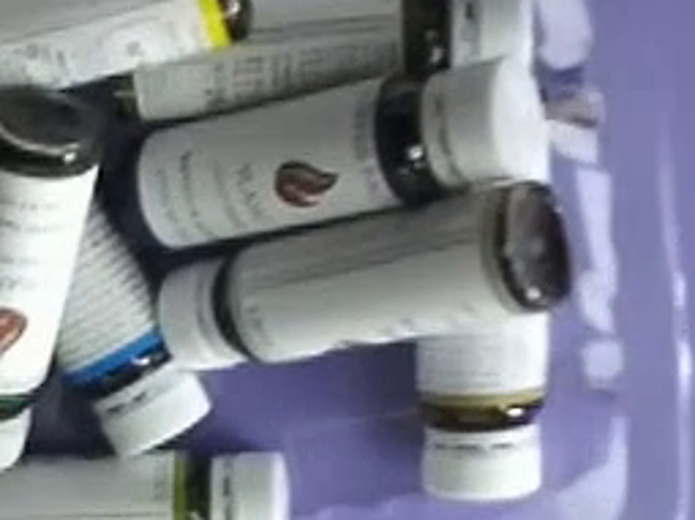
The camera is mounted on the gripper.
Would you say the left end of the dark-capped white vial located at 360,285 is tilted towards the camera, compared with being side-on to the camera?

no

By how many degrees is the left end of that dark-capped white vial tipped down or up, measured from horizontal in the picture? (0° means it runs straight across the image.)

down by 11°

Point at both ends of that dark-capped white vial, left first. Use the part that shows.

163,323 and 570,244

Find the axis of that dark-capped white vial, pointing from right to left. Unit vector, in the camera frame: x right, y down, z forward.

x=-0.86, y=0.16, z=0.49

